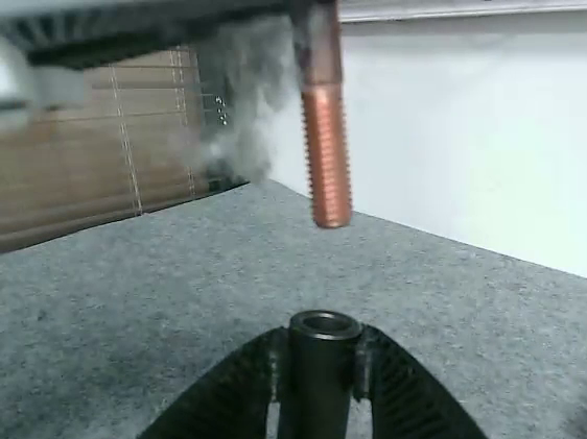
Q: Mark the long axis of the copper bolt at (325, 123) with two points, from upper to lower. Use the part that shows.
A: (315, 3) and (334, 228)
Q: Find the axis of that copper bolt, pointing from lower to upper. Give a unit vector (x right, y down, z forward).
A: (-0.10, -0.98, -0.17)
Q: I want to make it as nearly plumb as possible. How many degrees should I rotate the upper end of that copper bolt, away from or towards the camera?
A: Turn it 10° towards the camera.
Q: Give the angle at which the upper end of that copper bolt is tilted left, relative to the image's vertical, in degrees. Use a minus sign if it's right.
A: 5
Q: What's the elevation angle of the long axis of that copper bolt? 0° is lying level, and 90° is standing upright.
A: 80°.
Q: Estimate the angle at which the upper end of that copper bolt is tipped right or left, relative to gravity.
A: 3° left.
